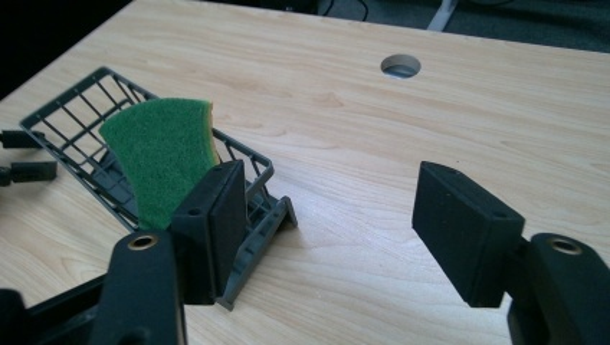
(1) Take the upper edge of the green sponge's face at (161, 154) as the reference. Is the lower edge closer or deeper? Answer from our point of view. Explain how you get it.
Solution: Normal (right, down, forward): x=0.00, y=0.19, z=-0.98
Result: deeper
